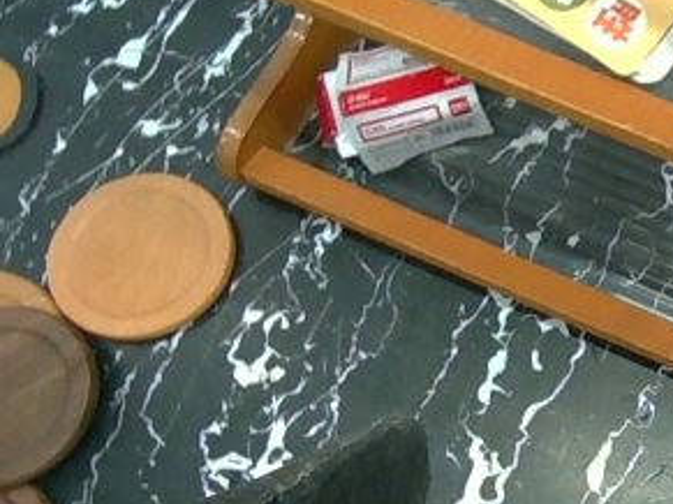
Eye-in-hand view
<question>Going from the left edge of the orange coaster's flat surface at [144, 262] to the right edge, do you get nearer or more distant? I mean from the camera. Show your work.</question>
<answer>Normal (right, down, forward): (-0.32, -0.35, -0.88)
Result: Nearer.</answer>
